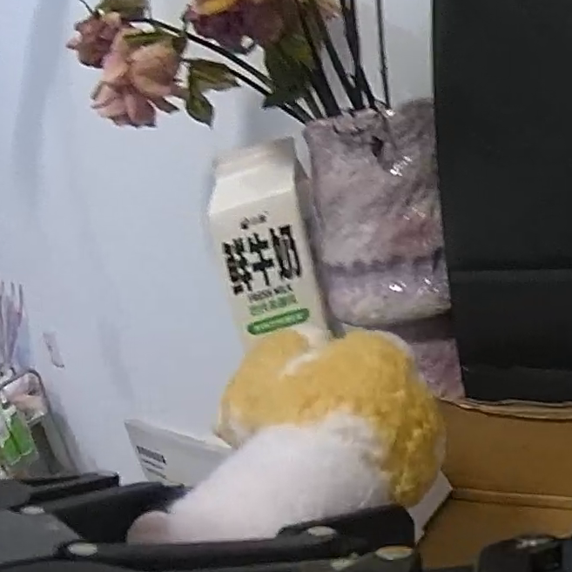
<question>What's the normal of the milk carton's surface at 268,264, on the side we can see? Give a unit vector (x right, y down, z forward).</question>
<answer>x=-0.21, y=0.21, z=-0.96</answer>
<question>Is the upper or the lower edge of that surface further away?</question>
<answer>lower</answer>
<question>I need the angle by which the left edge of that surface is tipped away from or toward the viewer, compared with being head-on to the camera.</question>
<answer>away by 14 degrees</answer>
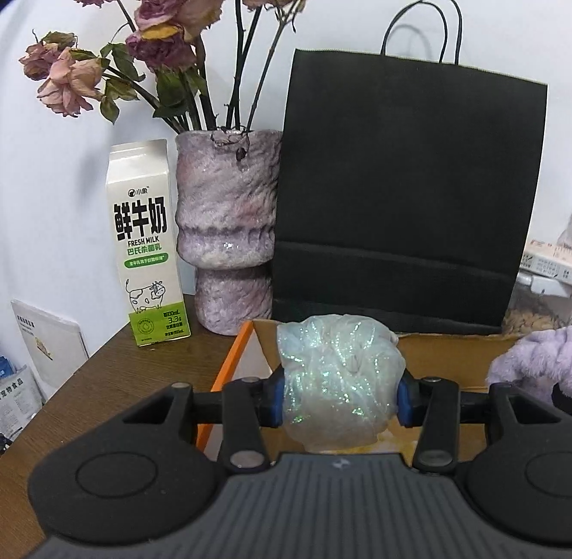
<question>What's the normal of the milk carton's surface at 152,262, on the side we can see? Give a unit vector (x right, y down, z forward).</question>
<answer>x=0.38, y=0.36, z=-0.85</answer>
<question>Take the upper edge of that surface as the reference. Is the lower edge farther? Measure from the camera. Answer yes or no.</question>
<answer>yes</answer>
